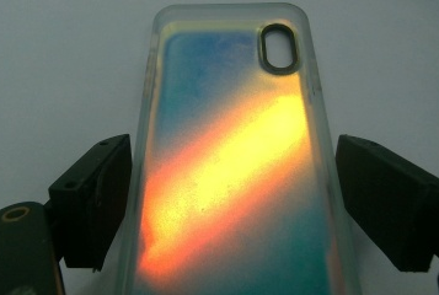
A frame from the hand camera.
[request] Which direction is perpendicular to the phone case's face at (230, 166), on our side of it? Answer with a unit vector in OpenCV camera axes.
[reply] x=0.02, y=-0.44, z=-0.90
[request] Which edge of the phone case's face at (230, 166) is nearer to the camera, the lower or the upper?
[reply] the lower edge
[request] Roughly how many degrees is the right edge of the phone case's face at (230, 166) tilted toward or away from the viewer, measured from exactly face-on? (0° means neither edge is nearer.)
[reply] 3° away from the viewer
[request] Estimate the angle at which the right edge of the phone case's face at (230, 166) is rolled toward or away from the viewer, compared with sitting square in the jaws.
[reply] 2° toward the viewer
